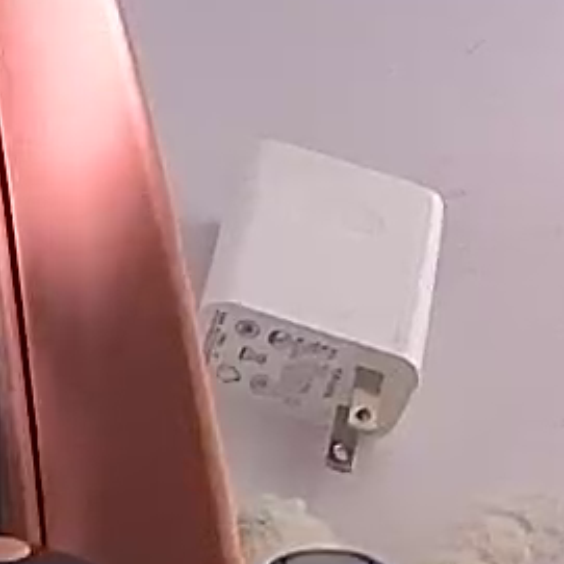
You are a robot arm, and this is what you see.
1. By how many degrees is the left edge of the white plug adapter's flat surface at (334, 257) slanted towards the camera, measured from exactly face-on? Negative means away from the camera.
13
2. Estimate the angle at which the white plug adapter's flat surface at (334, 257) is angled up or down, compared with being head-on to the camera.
Up by 36°.
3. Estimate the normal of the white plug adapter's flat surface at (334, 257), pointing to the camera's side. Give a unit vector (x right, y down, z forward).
[0.16, -0.56, -0.81]
